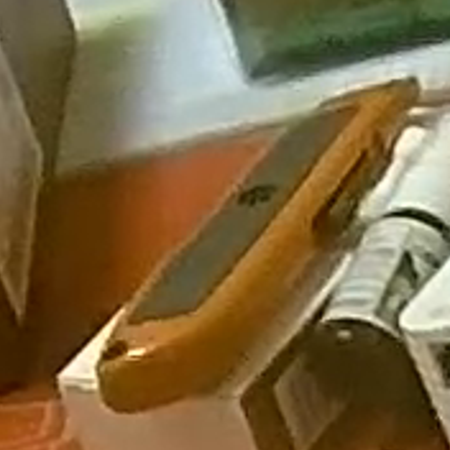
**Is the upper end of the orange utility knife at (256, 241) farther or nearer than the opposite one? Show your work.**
Ends: upper (399, 72); lower (118, 416)
Axis, lower to upper (right, down, forward): x=0.45, y=-0.55, z=0.71
Result: farther

